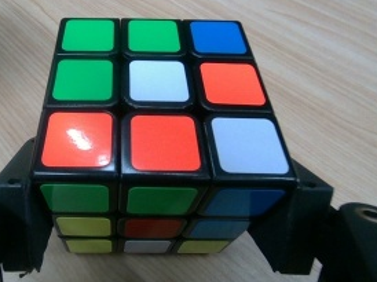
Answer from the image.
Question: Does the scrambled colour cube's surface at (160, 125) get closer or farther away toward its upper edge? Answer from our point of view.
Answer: Farther away

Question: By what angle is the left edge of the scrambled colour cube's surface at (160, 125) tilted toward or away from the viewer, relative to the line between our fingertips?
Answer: 0°

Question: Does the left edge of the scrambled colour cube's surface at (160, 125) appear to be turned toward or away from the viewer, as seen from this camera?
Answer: Toward the viewer

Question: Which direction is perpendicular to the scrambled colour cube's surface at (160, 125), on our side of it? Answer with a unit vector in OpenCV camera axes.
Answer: [0.22, -0.50, -0.84]

